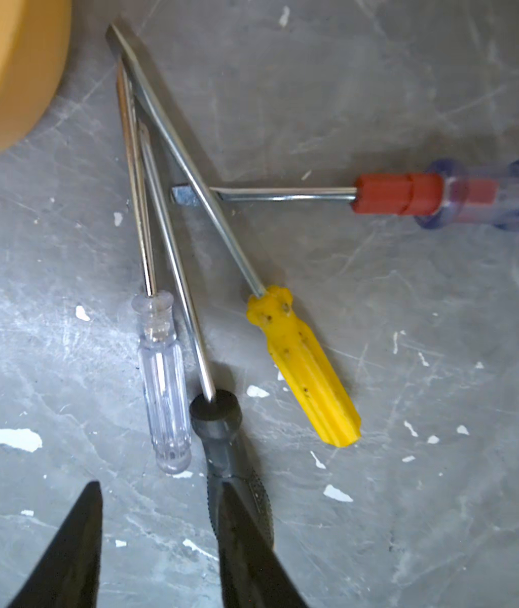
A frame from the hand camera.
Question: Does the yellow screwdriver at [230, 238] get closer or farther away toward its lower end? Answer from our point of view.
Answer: Farther away

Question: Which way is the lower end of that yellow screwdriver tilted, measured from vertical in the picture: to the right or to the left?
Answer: Right

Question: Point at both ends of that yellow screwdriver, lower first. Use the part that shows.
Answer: [348, 444] and [108, 26]

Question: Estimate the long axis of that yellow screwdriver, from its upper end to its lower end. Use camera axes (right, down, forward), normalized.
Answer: [0.48, 0.81, 0.35]

